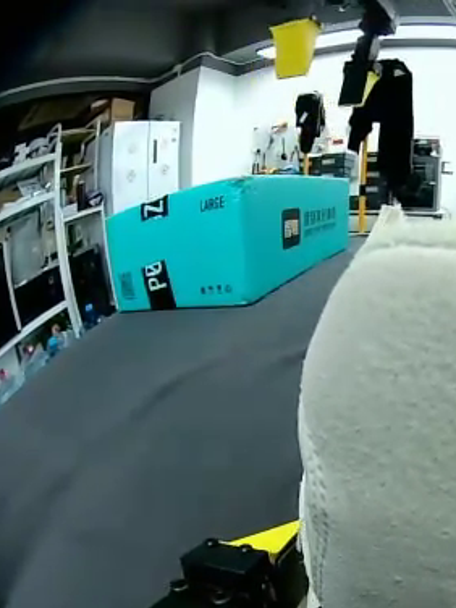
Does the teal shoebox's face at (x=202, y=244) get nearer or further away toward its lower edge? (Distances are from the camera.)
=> further away
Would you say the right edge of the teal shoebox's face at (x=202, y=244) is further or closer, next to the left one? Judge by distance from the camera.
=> closer
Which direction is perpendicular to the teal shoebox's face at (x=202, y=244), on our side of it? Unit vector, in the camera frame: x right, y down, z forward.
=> [-0.55, 0.35, -0.76]
